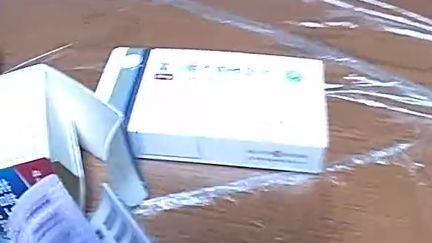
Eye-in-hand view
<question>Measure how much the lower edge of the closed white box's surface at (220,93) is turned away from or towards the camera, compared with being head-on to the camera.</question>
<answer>Towards by 43°.</answer>
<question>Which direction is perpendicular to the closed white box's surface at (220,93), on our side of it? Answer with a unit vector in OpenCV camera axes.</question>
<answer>x=-0.02, y=-0.64, z=-0.77</answer>
